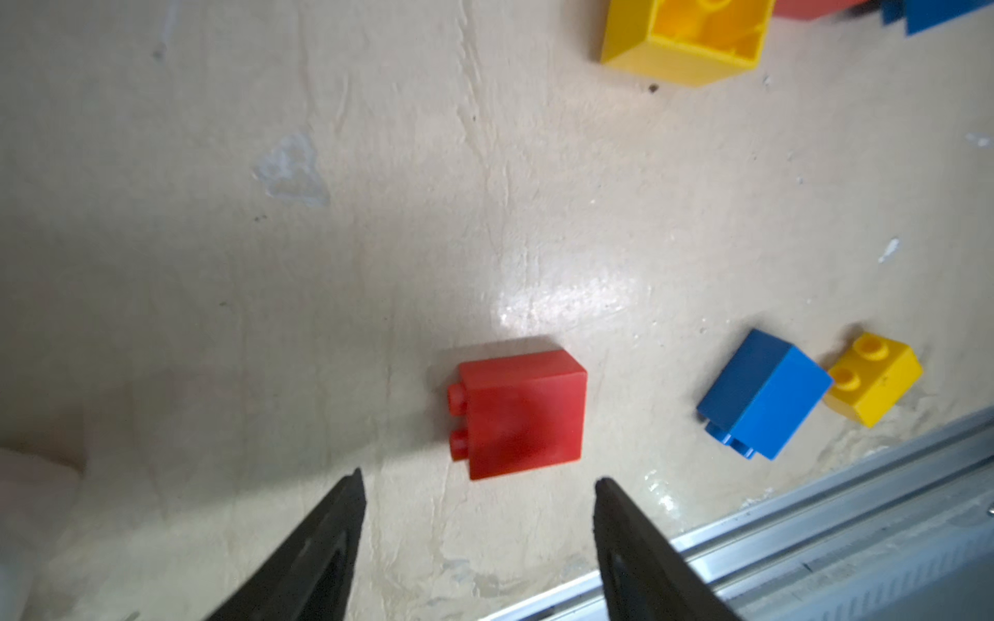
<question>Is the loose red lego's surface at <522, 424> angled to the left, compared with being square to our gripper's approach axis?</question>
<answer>No.</answer>
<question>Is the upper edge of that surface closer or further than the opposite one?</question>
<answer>Closer.</answer>
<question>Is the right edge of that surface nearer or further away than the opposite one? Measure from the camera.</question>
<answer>Further away.</answer>
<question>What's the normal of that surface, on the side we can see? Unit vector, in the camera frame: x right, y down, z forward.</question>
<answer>x=0.27, y=0.32, z=-0.91</answer>
